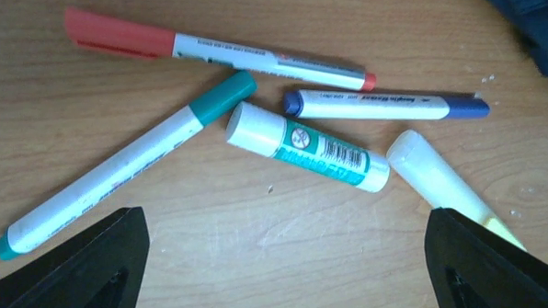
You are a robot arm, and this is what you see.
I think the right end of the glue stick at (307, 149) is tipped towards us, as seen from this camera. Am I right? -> no
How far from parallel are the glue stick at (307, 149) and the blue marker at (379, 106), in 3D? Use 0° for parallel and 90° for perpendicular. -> 20°
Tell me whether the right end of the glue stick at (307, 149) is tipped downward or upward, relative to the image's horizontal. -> downward
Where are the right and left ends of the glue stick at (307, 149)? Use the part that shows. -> (387, 178) and (229, 120)
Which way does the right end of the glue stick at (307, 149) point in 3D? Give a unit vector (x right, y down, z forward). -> (0.89, 0.31, 0.34)
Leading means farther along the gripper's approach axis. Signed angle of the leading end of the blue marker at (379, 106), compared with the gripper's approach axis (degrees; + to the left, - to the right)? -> -73
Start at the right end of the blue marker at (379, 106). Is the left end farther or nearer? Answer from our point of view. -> nearer
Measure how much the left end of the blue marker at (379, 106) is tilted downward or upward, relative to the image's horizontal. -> 1° upward
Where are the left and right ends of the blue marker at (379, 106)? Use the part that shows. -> (283, 104) and (489, 109)
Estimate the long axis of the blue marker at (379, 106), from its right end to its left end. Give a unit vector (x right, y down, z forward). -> (-0.96, 0.02, -0.29)
